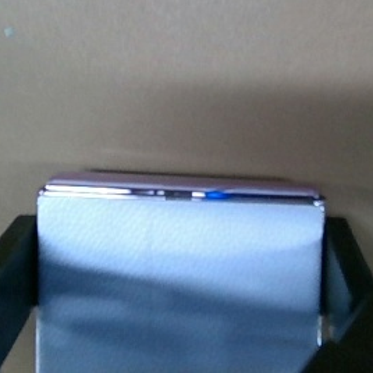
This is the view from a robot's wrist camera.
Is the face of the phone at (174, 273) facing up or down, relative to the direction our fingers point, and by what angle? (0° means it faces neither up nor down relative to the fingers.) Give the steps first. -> Normal (right, down, forward): [-0.09, 0.26, -0.96]
Fingers: [0.05, -0.37, 0.93]
Result: 7 degrees up
